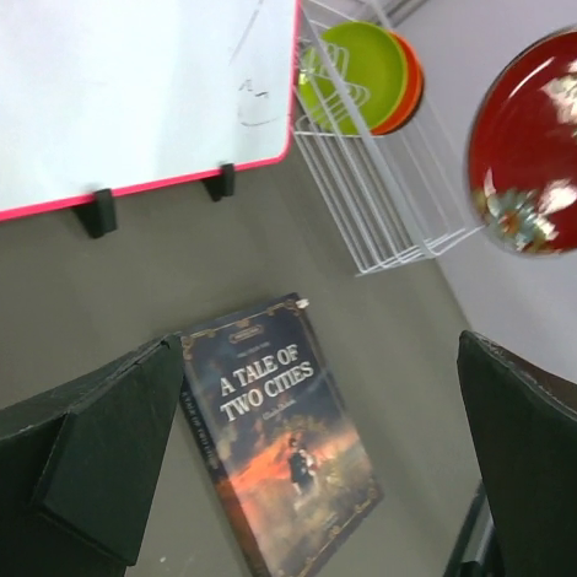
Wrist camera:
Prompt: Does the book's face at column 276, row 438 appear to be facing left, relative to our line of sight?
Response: no

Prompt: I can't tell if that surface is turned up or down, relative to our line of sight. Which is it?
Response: up

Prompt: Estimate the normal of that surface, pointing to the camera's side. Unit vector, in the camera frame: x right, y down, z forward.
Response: [0.66, -0.36, -0.66]

